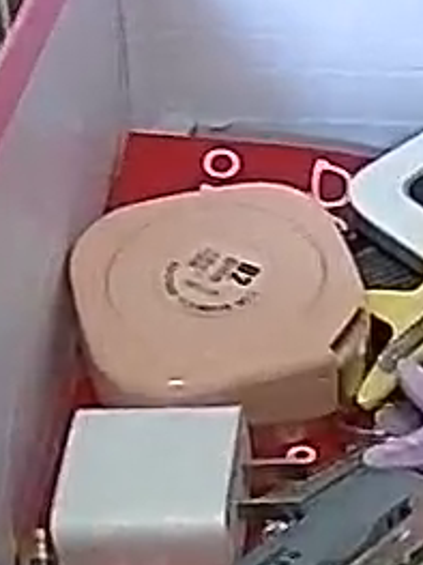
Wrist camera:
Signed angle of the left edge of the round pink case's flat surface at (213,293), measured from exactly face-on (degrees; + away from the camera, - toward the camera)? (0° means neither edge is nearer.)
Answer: 6
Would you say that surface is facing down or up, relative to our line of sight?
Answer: up
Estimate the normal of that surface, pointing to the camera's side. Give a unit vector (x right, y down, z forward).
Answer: [-0.08, -0.72, -0.69]
